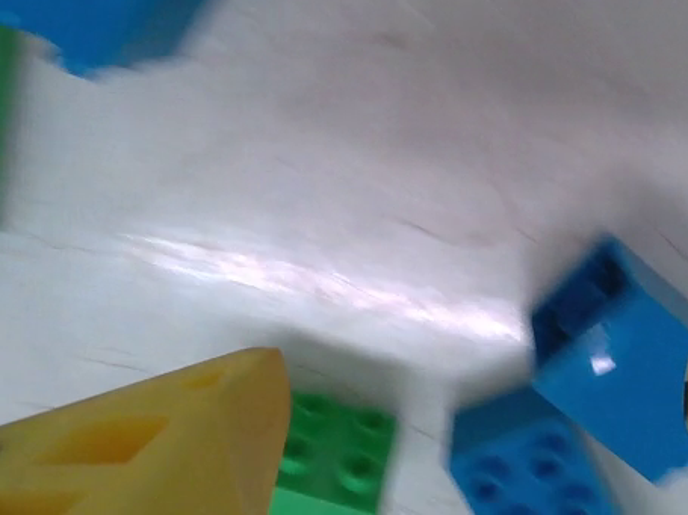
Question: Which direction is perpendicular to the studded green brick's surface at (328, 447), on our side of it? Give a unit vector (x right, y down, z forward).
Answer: [0.18, -0.80, -0.57]

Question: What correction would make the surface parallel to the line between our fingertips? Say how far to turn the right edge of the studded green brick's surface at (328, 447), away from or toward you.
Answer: Turn it 17 degrees toward me.

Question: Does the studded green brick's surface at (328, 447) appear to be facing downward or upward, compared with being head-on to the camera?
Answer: Upward.

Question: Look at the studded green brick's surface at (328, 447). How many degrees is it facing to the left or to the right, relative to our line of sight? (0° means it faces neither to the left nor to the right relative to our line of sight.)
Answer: 11 degrees to the right.

